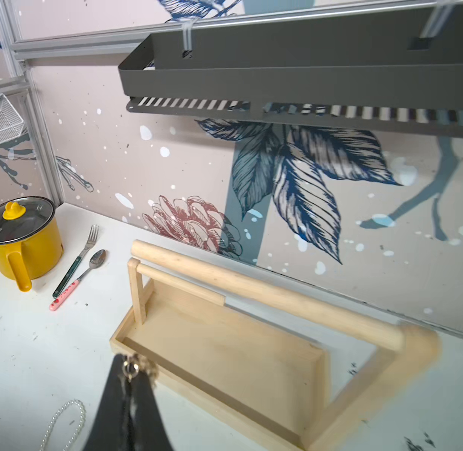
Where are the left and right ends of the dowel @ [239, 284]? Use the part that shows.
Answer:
[132, 245] and [404, 343]
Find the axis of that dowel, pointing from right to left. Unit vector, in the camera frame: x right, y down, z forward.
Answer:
x=-0.96, y=-0.26, z=0.08
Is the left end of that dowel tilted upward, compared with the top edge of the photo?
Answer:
Yes.
